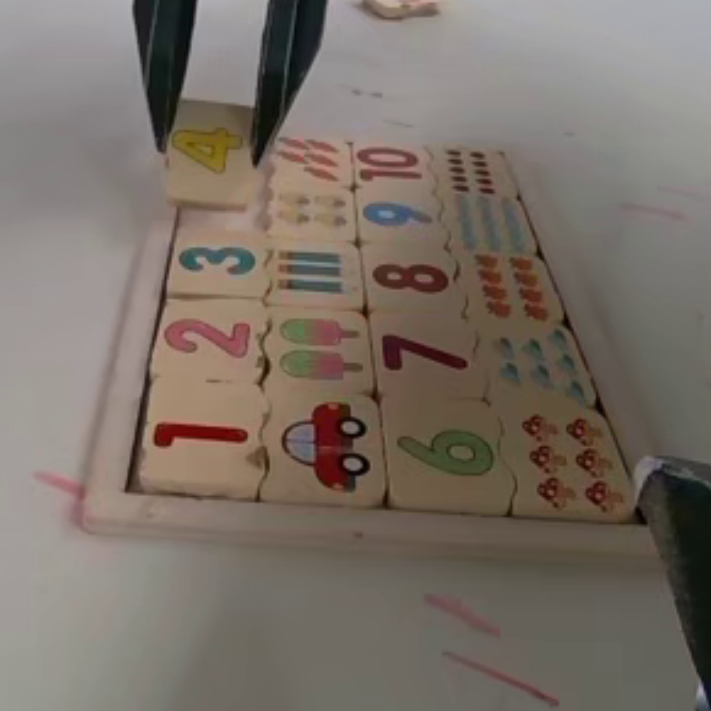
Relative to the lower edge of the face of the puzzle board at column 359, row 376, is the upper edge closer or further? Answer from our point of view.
further
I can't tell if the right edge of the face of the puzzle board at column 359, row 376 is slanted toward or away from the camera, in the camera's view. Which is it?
away
